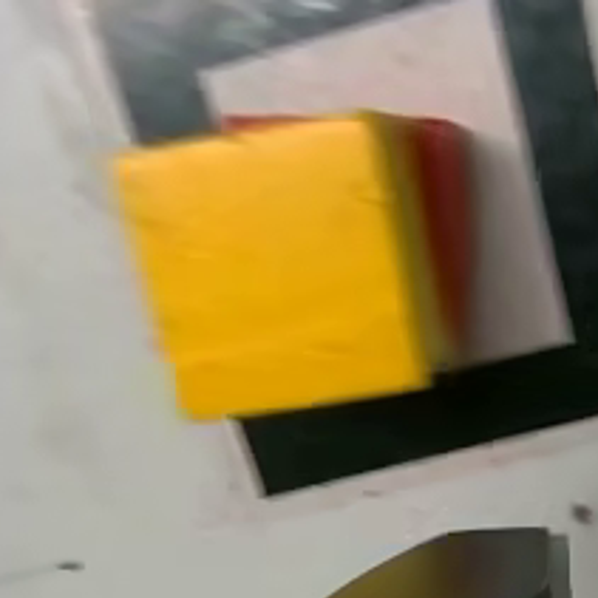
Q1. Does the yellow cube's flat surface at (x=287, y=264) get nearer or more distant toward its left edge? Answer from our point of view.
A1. more distant

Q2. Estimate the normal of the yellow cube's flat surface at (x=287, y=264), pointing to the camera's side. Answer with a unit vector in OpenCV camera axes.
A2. (-0.26, 0.13, -0.96)

